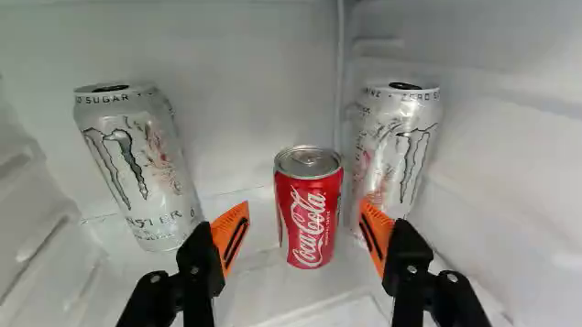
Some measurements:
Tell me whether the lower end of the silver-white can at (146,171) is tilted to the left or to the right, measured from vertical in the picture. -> Right.
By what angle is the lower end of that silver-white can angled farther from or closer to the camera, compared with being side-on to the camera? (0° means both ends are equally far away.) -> 25 degrees farther.
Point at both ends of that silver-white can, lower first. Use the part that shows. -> (180,249) and (110,82)
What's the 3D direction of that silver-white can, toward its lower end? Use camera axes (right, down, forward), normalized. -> (0.05, 0.89, 0.46)
